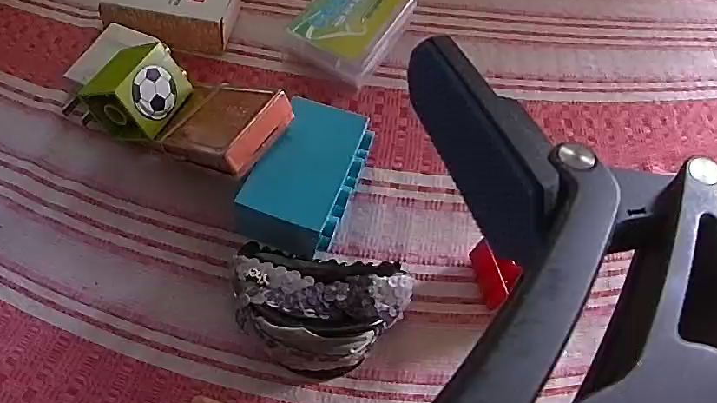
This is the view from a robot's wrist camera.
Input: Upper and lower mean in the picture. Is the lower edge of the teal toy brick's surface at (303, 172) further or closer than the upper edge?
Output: closer
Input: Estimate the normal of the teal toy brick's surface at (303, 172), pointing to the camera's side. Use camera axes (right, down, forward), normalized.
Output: (0.17, -0.44, -0.88)
